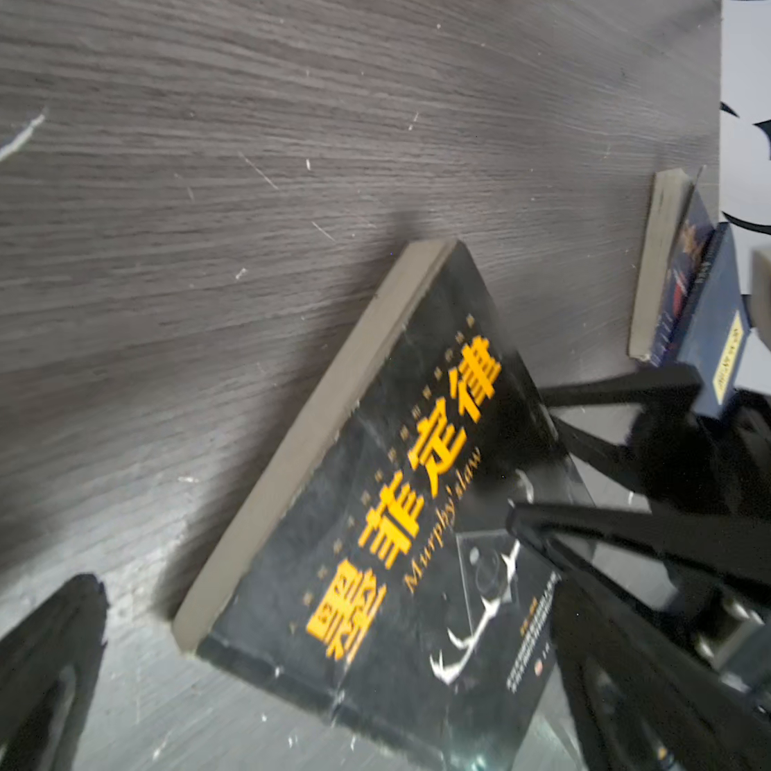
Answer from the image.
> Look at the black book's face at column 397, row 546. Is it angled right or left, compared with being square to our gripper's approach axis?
right
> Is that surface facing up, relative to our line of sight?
no
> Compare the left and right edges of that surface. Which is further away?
right
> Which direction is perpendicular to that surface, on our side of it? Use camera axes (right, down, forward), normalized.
(0.71, 0.16, -0.69)
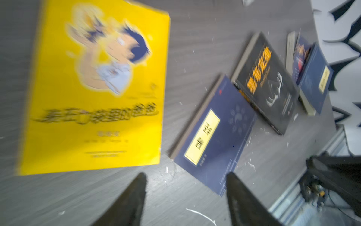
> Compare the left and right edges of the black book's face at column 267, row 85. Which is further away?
right
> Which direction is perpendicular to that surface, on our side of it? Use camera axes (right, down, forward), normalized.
(0.37, 0.02, -0.93)
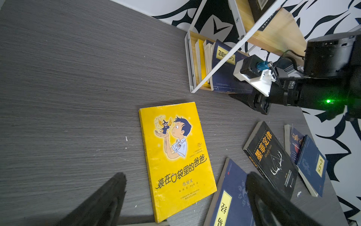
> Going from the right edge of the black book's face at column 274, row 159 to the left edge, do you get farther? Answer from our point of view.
no
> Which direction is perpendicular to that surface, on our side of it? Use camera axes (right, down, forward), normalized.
(0.37, -0.29, -0.88)
